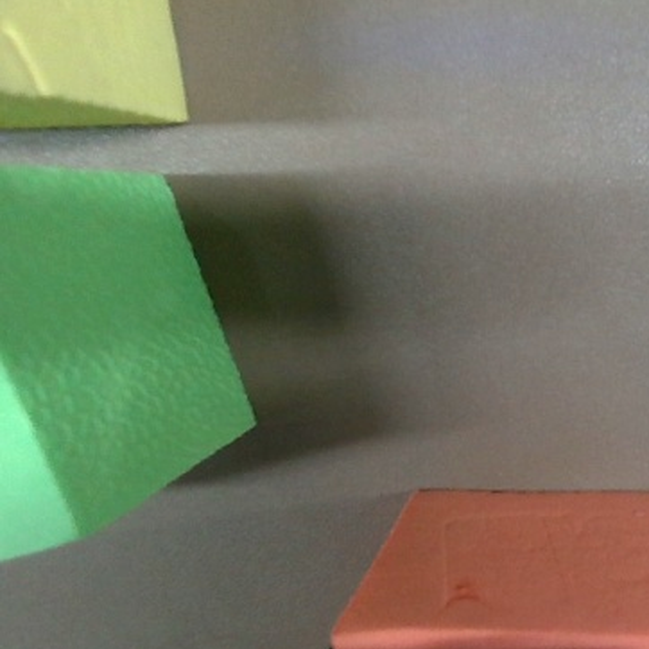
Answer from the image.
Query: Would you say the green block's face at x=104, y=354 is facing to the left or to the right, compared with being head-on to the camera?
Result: To the right.
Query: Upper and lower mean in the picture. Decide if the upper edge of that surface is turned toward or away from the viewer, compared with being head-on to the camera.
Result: Away from the viewer.
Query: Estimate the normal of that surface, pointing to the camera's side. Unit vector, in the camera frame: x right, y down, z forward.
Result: [0.90, -0.24, -0.36]
